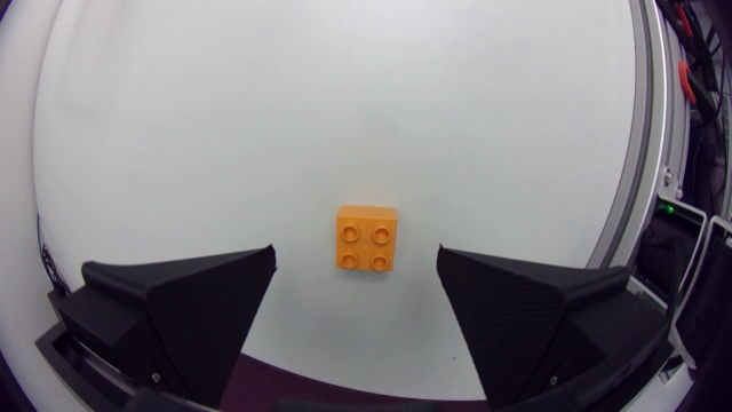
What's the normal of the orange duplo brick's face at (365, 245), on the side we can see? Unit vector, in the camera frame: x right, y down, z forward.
[-0.07, 0.28, -0.96]
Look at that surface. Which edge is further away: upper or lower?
lower
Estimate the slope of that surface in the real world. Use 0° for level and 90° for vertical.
1°
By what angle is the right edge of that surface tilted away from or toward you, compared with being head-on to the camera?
toward by 5°
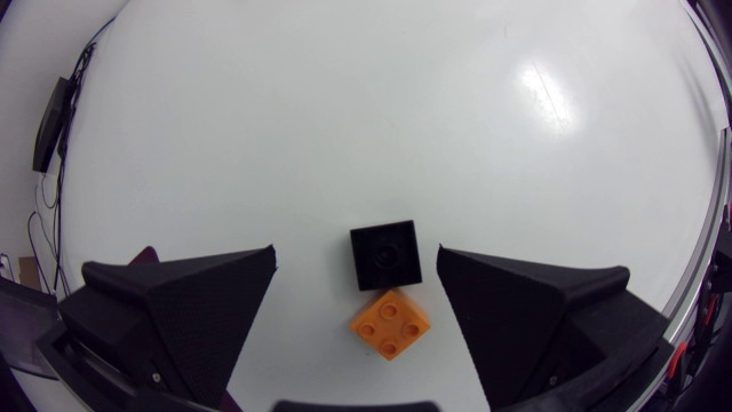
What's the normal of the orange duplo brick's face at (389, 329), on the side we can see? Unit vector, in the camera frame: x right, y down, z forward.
[-0.15, -0.08, -0.99]
